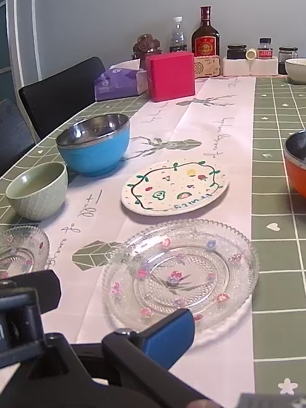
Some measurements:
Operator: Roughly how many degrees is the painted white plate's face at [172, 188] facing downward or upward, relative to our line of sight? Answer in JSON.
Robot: {"direction": "up", "degrees": 60}
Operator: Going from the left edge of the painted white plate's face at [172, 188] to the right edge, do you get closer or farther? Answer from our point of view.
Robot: Closer.
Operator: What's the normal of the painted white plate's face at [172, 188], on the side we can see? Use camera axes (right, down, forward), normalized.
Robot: [-0.20, -0.83, -0.52]
